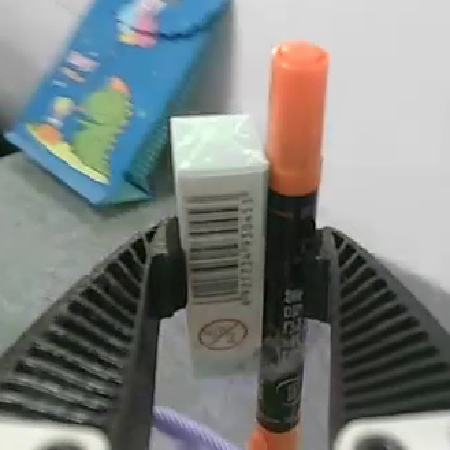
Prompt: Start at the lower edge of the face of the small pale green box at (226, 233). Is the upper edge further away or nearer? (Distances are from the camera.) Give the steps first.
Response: Normal (right, down, forward): [0.08, 0.61, -0.79]
Result: nearer

